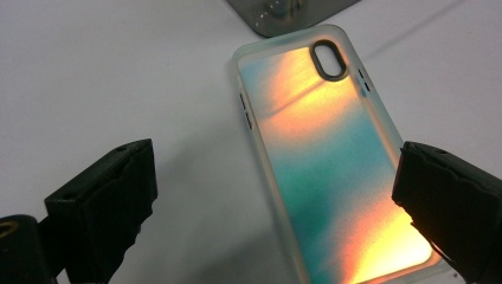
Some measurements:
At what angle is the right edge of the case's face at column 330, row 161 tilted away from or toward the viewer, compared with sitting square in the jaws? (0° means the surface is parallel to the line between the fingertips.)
2° toward
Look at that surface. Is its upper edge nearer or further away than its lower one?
Further away
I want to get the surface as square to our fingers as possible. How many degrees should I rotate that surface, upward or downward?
Turn it 39° down
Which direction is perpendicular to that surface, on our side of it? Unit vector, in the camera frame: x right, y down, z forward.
x=-0.03, y=-0.36, z=-0.93
